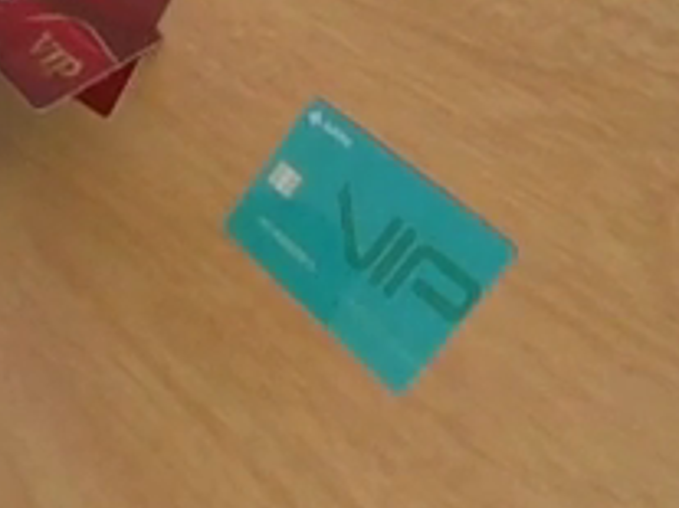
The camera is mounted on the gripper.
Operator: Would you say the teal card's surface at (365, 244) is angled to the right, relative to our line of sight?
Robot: No
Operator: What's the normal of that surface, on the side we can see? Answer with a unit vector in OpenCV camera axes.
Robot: [-0.53, -0.18, -0.83]
